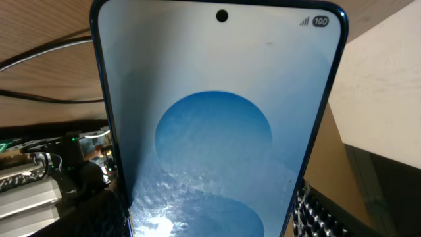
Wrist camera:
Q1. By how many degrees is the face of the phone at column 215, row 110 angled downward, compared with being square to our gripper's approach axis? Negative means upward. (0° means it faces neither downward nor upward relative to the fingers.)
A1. -2

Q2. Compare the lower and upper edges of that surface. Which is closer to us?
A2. upper

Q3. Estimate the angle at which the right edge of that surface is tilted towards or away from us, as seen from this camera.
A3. away by 1 degree

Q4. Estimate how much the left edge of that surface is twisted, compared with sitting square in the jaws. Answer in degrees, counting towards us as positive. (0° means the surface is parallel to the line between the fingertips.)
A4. 0

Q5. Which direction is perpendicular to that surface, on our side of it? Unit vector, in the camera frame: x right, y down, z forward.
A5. x=-0.01, y=0.41, z=-0.91

